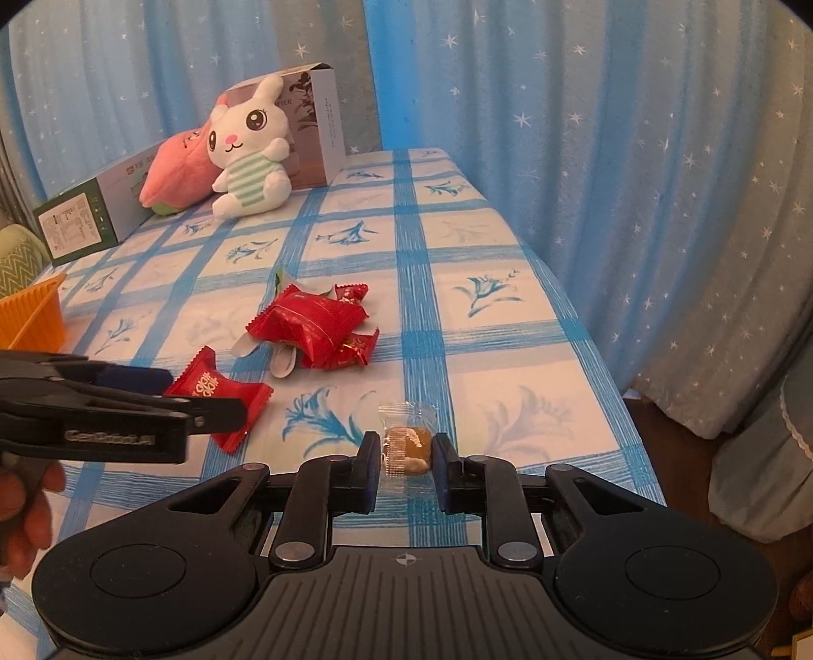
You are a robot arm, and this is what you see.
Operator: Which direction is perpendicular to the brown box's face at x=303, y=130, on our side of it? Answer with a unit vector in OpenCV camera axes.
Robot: x=0.20, y=0.60, z=-0.78
